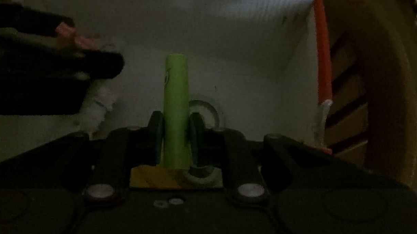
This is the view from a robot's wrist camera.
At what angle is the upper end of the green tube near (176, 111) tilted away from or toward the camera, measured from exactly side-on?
26 deg away

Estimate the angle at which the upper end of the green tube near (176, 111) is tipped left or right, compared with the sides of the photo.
0 deg

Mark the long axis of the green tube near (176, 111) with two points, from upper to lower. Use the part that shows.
(176, 54) and (176, 169)

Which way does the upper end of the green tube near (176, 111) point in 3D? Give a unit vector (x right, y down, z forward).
(-0.07, -0.92, 0.40)

